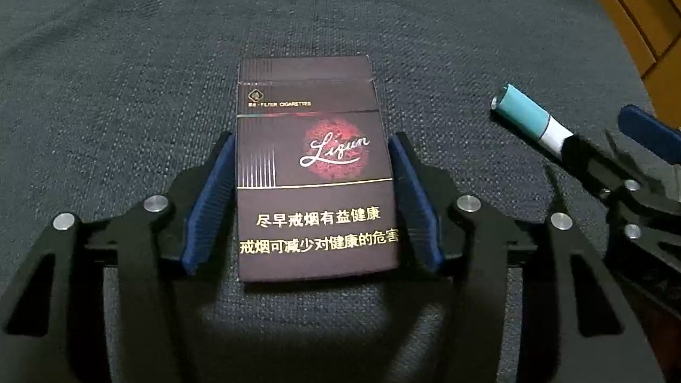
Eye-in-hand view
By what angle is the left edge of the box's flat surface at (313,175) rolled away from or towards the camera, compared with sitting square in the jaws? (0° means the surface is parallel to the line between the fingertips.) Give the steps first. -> Normal (right, down, forward): [0.13, -0.32, -0.94]
Line between the fingertips: [1.00, -0.01, 0.08]
Result: 3° towards the camera
